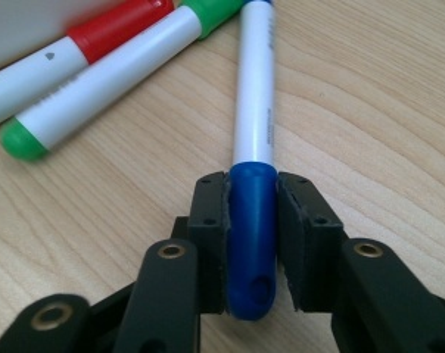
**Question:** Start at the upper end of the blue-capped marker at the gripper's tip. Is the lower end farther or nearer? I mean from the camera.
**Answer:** Nearer.

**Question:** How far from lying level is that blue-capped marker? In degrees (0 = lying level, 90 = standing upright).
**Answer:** 0 degrees.

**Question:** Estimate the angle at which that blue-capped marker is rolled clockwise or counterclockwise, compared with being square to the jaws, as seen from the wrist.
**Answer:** CW by 3 degrees.

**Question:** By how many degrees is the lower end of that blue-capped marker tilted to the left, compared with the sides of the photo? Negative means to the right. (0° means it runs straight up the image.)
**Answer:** 1

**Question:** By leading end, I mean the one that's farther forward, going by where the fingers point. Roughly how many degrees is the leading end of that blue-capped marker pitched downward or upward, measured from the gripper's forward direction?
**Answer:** Up by 48 degrees.

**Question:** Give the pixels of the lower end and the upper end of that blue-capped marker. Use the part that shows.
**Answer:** (251, 320) and (254, 1)

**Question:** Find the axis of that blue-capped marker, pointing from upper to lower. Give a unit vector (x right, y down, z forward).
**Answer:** (-0.05, 0.92, -0.40)

